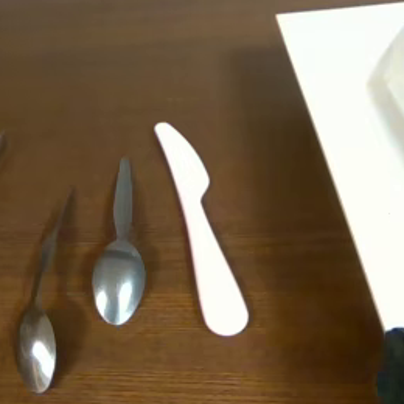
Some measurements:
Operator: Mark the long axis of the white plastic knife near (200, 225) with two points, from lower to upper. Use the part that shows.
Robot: (229, 335) and (172, 120)
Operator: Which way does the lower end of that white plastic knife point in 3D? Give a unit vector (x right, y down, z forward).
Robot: (0.20, 0.71, -0.68)
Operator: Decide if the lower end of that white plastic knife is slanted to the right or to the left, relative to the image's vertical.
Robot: to the right
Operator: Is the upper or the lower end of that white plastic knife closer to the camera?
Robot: the lower end
